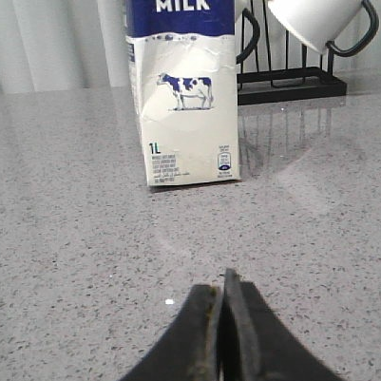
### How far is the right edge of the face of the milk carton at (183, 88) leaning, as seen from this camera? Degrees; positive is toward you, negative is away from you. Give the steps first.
Normal (right, down, forward): [0.04, 0.37, -0.93]
Result: -2

